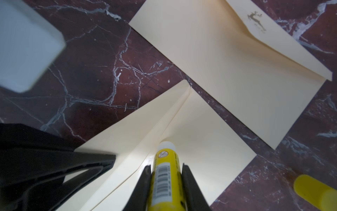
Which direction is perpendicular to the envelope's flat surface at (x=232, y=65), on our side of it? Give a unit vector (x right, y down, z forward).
[0.03, 0.03, -1.00]
